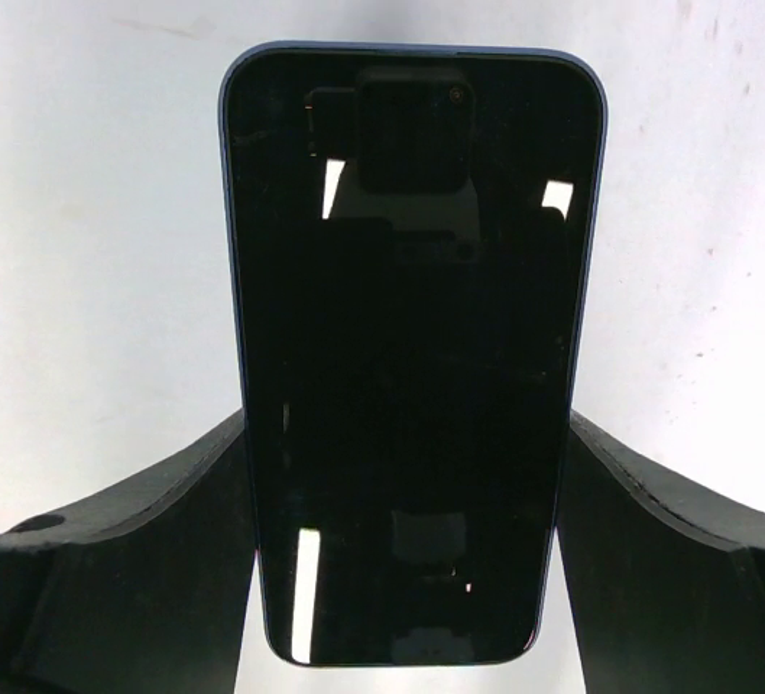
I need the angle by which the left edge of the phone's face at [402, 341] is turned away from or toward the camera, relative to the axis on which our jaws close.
Toward by 4°

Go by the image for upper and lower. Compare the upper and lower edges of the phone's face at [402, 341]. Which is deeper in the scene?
Lower

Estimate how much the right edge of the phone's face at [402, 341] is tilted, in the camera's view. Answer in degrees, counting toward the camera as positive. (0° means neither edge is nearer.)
-2

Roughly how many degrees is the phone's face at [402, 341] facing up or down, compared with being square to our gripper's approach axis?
Up by 31°

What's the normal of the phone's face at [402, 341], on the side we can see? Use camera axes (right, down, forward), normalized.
x=0.00, y=0.33, z=-0.95

